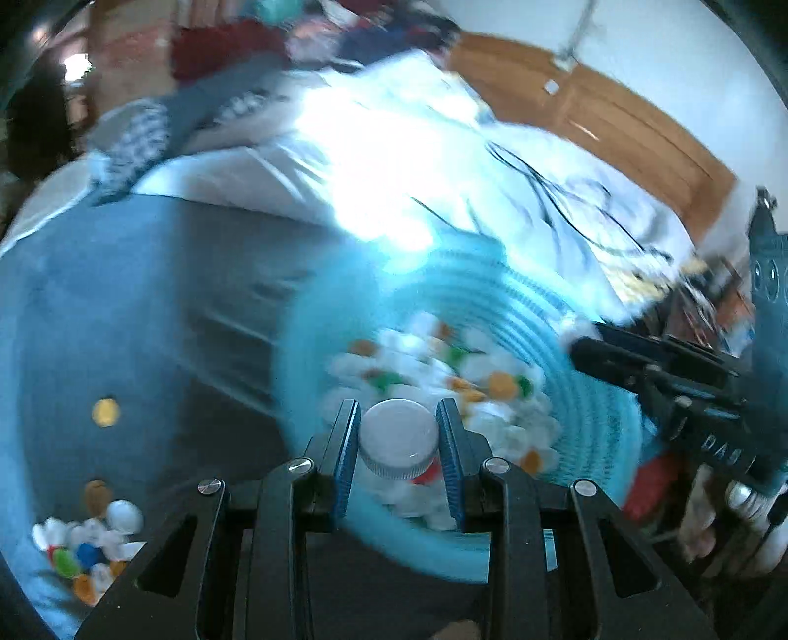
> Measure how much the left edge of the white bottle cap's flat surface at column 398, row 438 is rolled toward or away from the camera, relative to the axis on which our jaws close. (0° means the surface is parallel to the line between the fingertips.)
5° away from the camera
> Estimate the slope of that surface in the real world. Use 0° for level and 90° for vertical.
18°
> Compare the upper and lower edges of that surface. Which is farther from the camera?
the upper edge
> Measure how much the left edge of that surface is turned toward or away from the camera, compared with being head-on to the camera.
4° away from the camera
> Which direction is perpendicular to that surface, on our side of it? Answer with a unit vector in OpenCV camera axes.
x=-0.08, y=-0.70, z=-0.71
